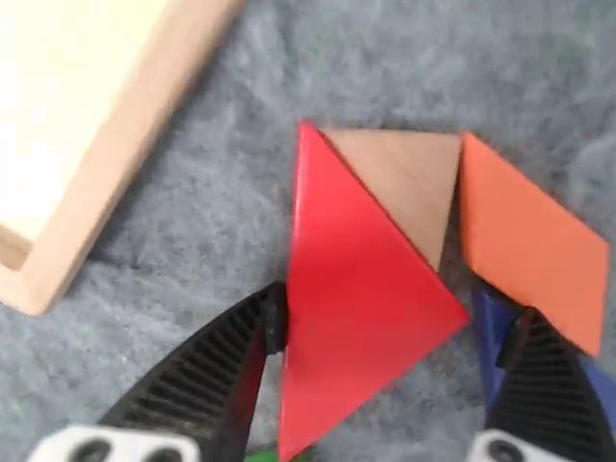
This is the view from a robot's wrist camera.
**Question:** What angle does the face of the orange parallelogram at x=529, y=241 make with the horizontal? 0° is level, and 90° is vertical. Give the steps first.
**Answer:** Normal (right, down, forward): x=0.06, y=0.27, z=-0.96
Up: x=0.03, y=0.32, z=-0.95
Result: 3°

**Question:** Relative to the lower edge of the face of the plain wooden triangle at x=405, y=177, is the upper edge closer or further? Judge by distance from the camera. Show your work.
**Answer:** Normal (right, down, forward): x=-0.03, y=0.30, z=-0.95
Result: closer

